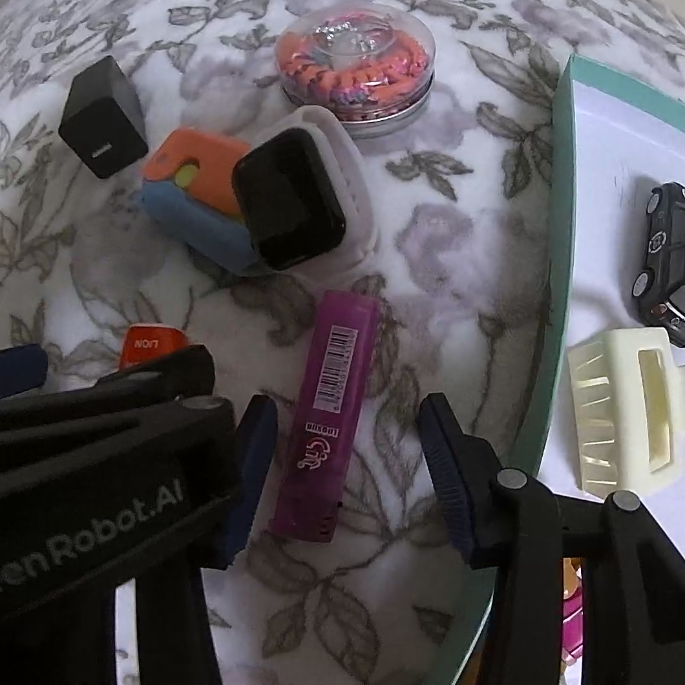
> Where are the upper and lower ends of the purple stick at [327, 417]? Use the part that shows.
[351, 291] and [303, 542]
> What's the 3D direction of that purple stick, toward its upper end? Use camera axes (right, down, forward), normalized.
[0.18, -0.97, 0.18]
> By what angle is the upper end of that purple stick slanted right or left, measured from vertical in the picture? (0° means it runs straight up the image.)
right by 11 degrees
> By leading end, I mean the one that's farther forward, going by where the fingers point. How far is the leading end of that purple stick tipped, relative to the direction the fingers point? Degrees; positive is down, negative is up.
-59
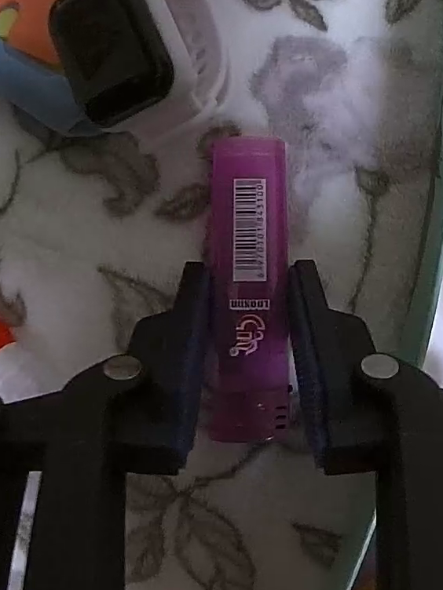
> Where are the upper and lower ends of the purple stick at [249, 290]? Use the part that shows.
[247, 136] and [251, 442]
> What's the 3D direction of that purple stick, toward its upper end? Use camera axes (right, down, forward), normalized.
[-0.01, -1.00, 0.00]
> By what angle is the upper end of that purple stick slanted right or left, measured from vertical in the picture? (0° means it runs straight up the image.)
left by 1 degree
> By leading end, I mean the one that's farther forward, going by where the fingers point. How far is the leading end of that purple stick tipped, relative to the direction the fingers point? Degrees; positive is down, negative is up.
-58
